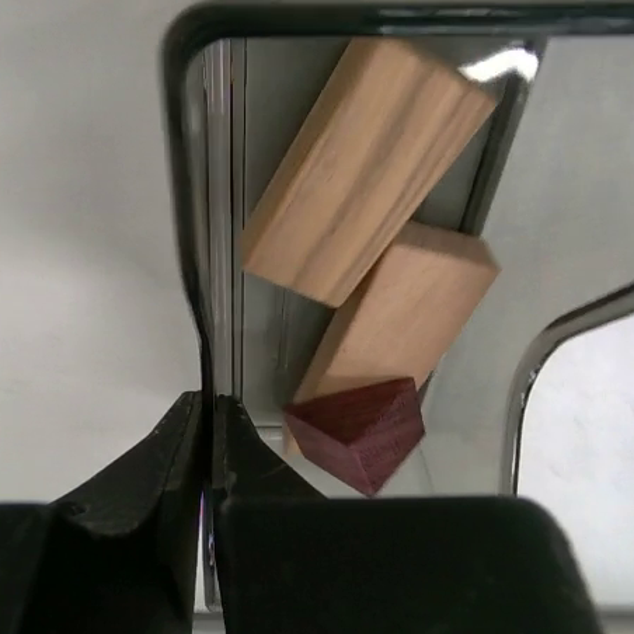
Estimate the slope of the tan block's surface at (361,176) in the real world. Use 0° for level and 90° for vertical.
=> 3 degrees
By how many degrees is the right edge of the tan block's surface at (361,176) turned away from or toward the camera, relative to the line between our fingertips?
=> 7 degrees toward
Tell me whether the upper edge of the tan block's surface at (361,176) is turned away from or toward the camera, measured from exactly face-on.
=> toward
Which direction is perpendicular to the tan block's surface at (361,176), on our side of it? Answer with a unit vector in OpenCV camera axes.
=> (0.01, 0.60, -0.80)
